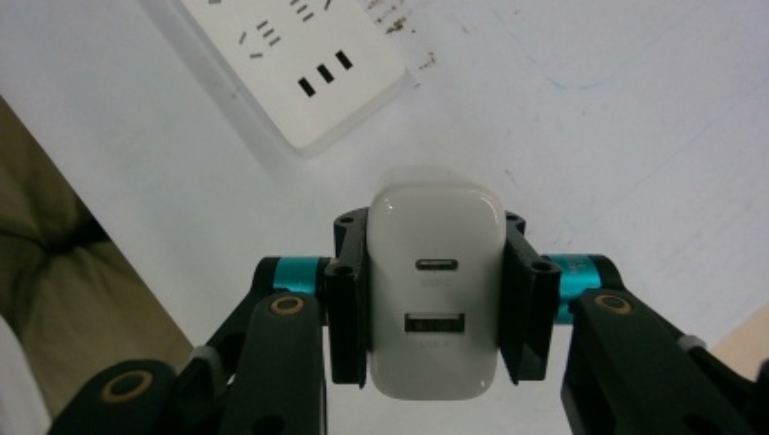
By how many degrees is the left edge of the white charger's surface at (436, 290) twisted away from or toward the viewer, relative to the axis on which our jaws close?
Away by 1°
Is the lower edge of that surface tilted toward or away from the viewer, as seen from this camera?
Away
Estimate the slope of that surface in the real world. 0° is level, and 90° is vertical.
15°
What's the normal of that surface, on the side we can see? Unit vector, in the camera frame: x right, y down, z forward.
(-0.02, 0.22, -0.97)
